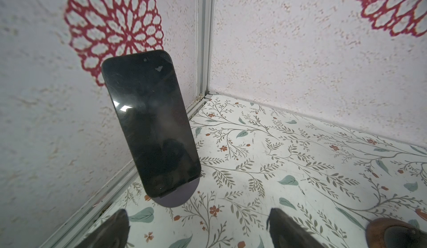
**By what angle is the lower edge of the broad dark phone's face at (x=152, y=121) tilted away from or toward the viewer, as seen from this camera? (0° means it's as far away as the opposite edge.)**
away by 1 degree

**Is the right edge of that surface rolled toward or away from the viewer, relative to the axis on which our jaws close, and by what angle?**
away by 21 degrees

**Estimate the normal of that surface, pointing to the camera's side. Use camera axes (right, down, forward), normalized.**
x=0.45, y=0.04, z=-0.89

